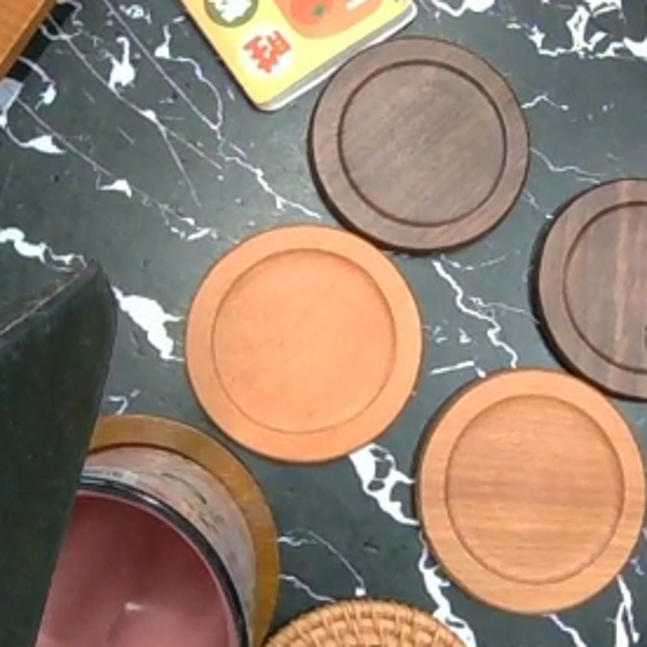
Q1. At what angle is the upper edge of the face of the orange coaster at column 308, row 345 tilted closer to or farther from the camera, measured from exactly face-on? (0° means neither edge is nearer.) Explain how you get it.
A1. Normal (right, down, forward): (0.07, -0.07, -1.00)
Result: farther by 3 deg

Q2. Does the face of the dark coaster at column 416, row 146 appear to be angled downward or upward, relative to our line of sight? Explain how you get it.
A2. Normal (right, down, forward): (0.06, -0.07, -1.00)
Result: up

